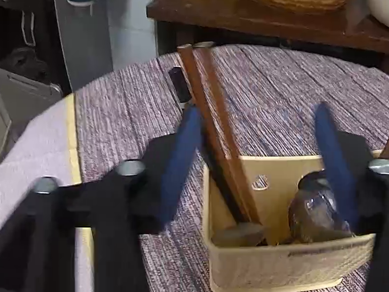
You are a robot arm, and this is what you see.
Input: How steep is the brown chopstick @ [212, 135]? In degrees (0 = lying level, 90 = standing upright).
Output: 64 degrees
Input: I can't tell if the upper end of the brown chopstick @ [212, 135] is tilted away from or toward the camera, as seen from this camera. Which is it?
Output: toward
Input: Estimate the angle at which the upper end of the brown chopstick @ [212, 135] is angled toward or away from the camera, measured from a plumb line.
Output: away by 17 degrees
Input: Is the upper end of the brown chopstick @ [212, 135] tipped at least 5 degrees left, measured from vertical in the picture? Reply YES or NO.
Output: YES
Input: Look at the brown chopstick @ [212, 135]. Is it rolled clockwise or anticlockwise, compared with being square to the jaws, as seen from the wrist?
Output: anticlockwise
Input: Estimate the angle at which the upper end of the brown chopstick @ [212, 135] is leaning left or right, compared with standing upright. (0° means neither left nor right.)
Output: left by 21 degrees
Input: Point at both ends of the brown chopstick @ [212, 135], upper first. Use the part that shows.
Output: [183, 45] and [247, 222]
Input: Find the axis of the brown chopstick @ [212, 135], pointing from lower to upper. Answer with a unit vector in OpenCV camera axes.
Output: (-0.31, -0.82, -0.48)
